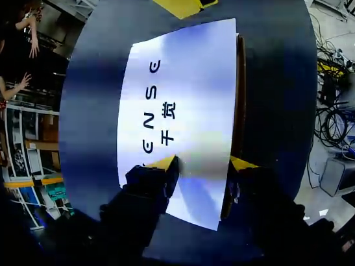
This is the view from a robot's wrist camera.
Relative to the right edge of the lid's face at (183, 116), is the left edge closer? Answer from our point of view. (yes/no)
No
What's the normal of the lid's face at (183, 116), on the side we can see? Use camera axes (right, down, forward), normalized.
x=-0.57, y=0.06, z=-0.82
